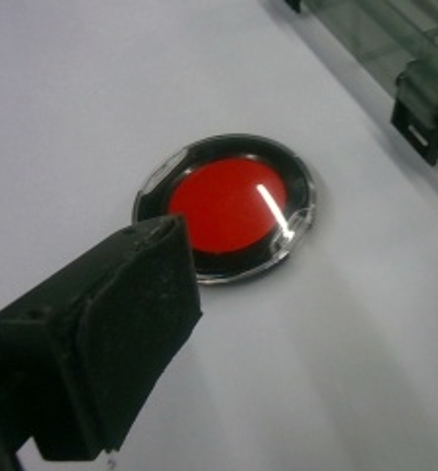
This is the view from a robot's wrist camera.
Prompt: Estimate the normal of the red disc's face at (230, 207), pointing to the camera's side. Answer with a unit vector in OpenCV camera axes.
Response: (-0.27, -0.50, -0.82)

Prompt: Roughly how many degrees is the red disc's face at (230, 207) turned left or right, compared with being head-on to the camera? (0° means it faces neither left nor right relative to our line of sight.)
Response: 17° left

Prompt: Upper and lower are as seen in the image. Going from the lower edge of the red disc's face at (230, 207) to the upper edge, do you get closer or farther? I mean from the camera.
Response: farther

